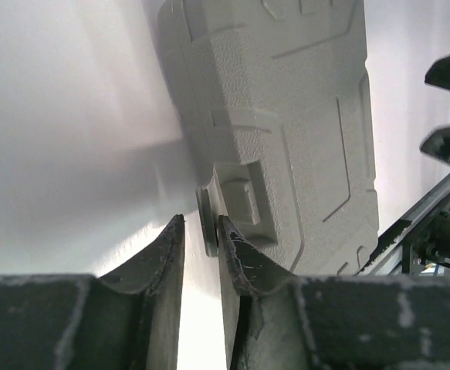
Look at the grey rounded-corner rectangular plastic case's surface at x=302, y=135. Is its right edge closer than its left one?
No
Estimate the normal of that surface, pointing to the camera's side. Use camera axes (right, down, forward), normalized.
[0.65, 0.12, -0.75]
